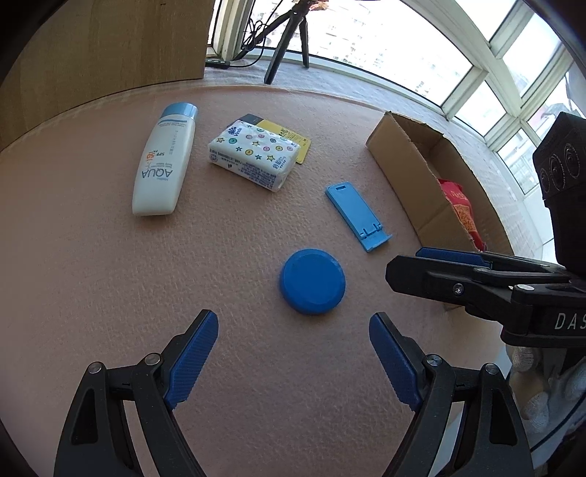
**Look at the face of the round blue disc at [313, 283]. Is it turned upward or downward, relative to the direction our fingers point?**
Upward.

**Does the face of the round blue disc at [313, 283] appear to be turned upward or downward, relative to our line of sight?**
Upward.

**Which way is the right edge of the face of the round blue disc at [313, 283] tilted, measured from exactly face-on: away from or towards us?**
Away from us.

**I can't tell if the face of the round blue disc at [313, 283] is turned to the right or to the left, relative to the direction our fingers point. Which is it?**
To the right.

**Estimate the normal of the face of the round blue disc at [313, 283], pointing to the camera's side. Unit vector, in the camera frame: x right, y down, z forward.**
(0.27, -0.45, -0.85)

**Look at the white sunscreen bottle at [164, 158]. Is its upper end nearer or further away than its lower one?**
Further away.

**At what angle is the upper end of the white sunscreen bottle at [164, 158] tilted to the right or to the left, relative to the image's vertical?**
To the right by 18 degrees.

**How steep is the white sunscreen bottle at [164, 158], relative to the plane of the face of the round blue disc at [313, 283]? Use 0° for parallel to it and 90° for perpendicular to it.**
3 degrees.

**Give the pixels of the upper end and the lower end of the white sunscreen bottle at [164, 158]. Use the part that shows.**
[185, 102] and [149, 217]

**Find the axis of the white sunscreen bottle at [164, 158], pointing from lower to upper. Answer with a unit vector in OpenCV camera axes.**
(-0.10, -0.92, 0.39)

